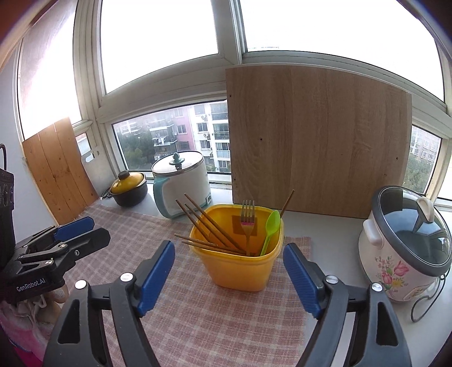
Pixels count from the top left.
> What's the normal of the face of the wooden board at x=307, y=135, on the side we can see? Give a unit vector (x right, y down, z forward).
[-0.35, 0.38, -0.86]
